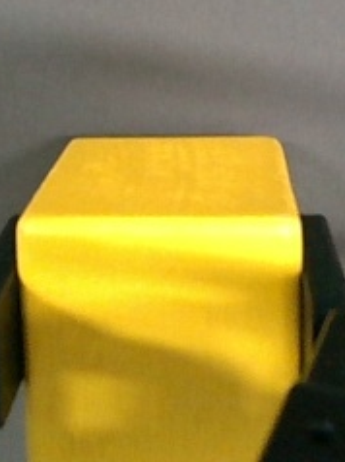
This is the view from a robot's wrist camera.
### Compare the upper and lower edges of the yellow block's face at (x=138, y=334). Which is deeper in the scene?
lower

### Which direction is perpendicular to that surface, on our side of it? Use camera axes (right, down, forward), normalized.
(0.03, 0.36, -0.93)

